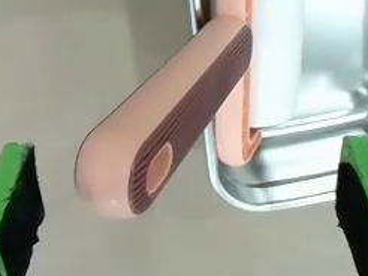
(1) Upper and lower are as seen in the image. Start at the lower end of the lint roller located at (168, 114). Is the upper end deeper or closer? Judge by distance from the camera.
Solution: Deeper.
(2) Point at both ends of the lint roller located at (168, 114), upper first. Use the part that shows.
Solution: (245, 23) and (89, 205)
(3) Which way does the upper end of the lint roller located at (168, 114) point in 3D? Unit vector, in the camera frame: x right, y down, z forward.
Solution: x=0.40, y=-0.53, z=0.75
